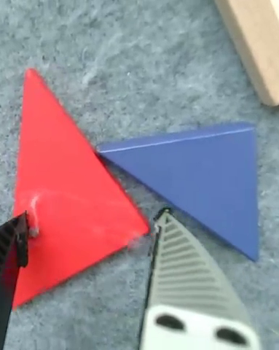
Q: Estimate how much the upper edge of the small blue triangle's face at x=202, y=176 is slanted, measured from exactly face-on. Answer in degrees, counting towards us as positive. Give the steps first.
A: Normal (right, down, forward): [0.12, 0.31, -0.94]
Result: 19
